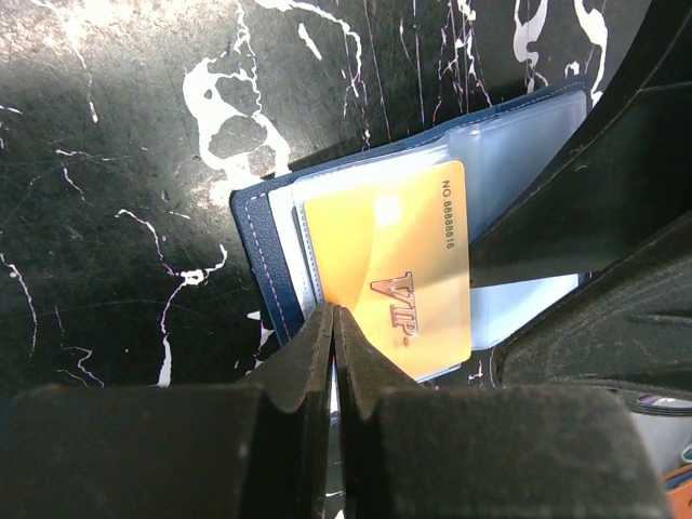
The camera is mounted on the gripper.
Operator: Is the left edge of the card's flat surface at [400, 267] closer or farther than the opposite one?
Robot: Closer.
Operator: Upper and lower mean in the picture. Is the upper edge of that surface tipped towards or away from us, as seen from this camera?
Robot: Towards.
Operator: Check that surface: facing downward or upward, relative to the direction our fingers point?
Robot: Up.
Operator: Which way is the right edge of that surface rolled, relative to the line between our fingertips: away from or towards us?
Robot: Away.
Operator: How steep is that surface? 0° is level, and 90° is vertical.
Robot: 18 degrees.
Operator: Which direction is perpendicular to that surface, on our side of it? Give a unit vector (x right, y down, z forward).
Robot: x=0.25, y=0.41, z=-0.88
